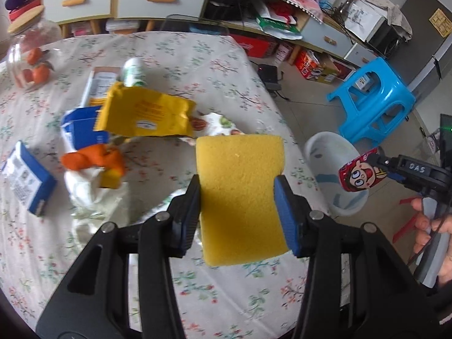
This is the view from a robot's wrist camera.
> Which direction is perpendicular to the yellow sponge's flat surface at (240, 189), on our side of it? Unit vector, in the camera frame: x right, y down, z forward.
x=0.13, y=-0.09, z=-0.99
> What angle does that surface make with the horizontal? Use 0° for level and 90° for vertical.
19 degrees
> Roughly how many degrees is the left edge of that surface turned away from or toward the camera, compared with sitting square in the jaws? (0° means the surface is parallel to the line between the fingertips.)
toward the camera by 10 degrees
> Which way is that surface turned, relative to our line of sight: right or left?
right
